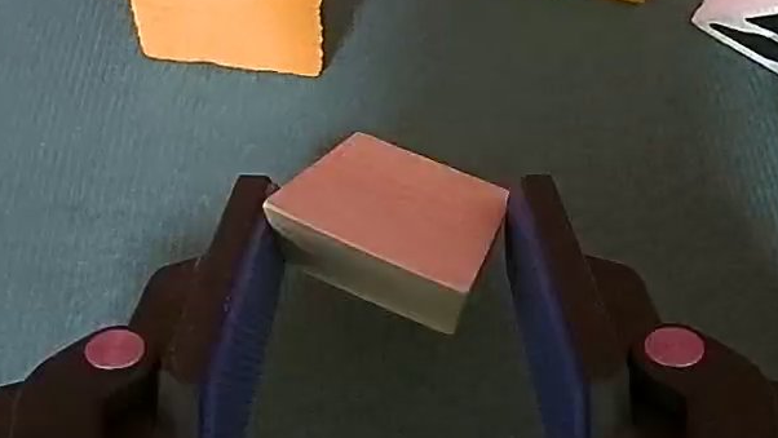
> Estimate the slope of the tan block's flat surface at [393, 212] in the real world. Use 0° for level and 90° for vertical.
22°
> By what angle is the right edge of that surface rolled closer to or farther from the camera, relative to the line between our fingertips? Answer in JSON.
{"direction": "farther", "degrees": 7}
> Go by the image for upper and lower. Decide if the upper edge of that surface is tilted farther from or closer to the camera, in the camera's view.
Farther
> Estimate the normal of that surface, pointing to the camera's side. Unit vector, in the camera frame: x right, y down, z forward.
(0.12, -0.76, -0.64)
